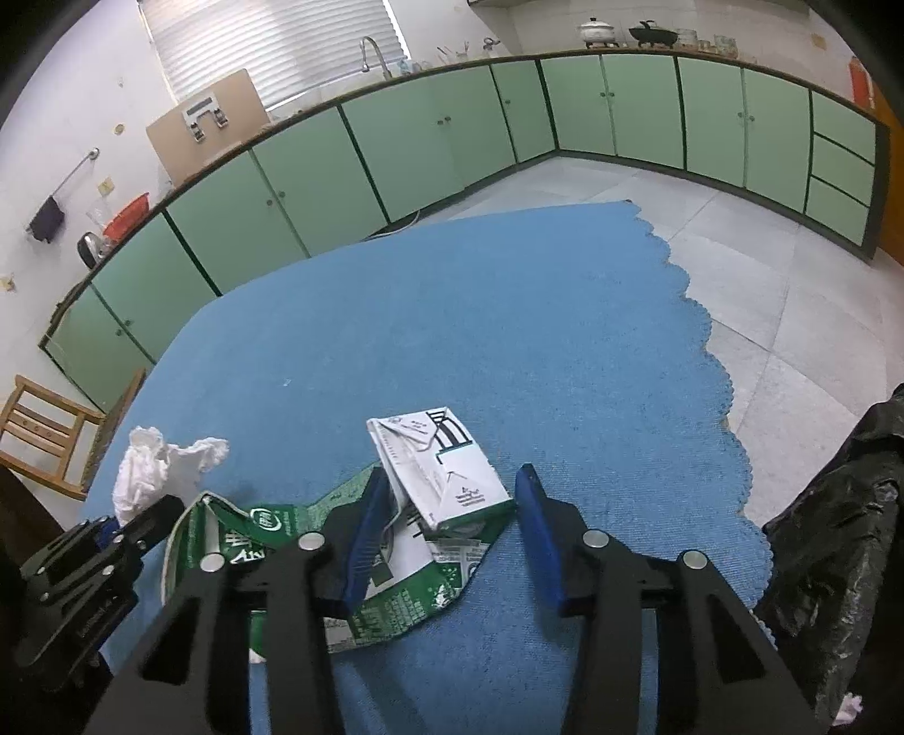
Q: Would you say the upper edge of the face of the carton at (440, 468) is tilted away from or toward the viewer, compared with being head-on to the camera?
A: Away.
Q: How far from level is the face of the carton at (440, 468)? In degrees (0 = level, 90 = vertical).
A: 26°.
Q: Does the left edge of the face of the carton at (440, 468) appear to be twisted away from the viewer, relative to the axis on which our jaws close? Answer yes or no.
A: No.
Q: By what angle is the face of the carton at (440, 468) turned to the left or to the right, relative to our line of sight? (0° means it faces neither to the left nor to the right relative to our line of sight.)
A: Right by 9°.
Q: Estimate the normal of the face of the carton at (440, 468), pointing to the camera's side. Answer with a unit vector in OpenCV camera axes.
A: (0.15, -0.75, -0.65)
